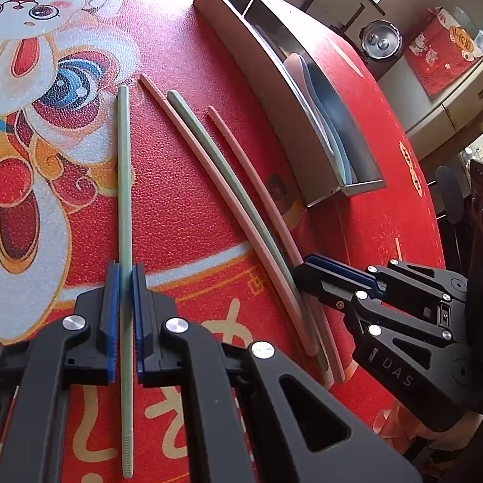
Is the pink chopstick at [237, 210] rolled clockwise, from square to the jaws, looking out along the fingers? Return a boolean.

False

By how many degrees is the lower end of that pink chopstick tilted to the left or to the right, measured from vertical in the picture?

To the right by 32°

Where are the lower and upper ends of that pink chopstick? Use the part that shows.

[314, 356] and [140, 74]

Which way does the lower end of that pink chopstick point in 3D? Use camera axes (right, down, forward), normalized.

[0.52, 0.85, 0.08]

